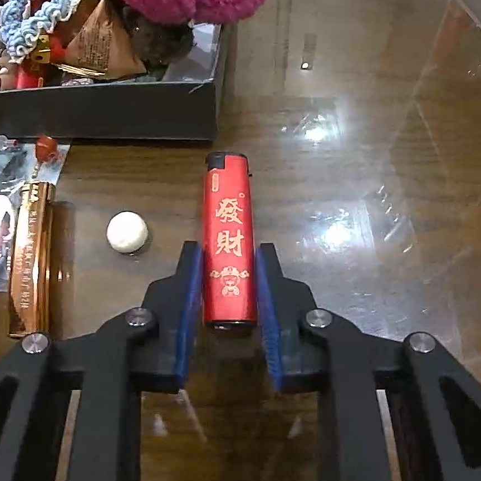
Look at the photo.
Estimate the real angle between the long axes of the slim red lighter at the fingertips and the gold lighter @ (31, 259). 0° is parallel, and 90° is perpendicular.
9 deg.
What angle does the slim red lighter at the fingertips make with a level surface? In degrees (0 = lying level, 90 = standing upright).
2 deg.
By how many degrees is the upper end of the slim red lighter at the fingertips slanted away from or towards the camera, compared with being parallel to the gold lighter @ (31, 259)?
Away by 2 deg.
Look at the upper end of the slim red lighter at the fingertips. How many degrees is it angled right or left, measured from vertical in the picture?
Left by 1 deg.
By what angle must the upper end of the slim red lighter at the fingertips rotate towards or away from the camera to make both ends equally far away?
Turn it towards the camera by 27 deg.
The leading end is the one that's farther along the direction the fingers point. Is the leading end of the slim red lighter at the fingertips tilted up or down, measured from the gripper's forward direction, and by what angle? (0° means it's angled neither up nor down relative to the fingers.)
Up by 37 deg.
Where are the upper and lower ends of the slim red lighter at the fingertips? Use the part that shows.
(225, 152) and (230, 327)
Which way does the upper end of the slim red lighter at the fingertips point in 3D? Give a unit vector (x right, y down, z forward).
(-0.04, -0.91, 0.42)
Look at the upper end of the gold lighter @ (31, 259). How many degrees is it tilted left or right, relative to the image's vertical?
Right by 4 deg.
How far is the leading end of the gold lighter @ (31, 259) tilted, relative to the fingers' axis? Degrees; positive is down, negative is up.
-39
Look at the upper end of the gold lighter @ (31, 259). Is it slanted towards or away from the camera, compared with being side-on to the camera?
Away.
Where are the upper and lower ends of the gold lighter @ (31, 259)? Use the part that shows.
(40, 180) and (29, 339)
